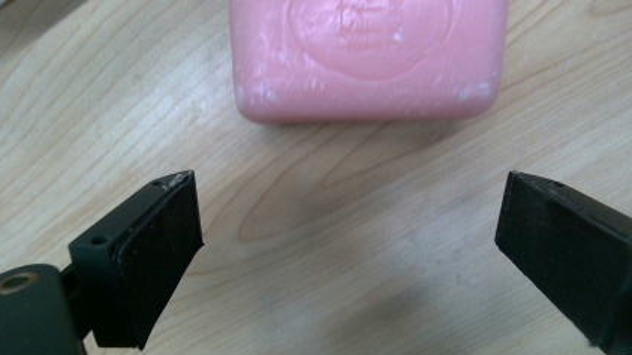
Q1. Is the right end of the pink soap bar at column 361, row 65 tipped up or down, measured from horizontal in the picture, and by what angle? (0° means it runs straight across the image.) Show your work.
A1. Ends: right column 503, row 60; left column 233, row 71
Result: Up by 2°.

